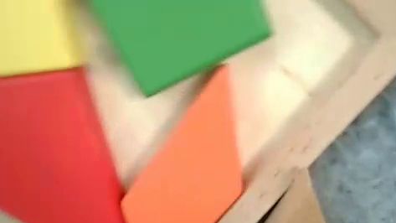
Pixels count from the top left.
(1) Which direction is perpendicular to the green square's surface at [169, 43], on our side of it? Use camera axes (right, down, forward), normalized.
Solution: [-0.17, 0.22, -0.96]
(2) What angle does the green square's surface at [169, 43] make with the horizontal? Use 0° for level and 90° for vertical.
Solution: 2 degrees
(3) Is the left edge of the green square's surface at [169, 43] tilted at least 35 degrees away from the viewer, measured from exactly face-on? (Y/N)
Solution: N
